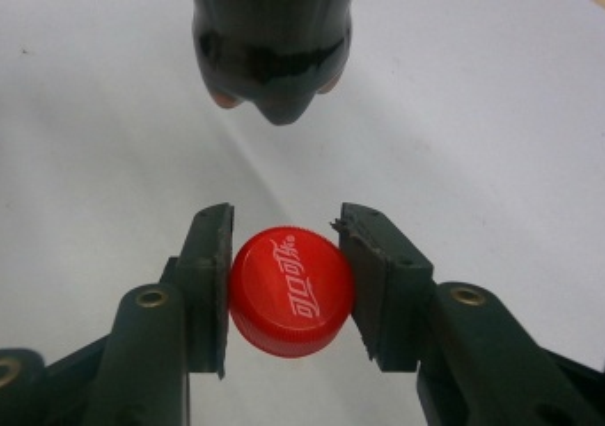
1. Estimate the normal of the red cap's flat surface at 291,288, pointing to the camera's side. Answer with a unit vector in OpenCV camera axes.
[0.20, -0.53, -0.83]
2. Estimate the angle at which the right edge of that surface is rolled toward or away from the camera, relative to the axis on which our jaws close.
away from the camera by 5 degrees
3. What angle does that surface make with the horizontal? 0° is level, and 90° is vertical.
8 degrees
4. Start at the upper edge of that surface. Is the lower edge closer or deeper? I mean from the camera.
closer
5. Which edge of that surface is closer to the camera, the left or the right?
the left edge
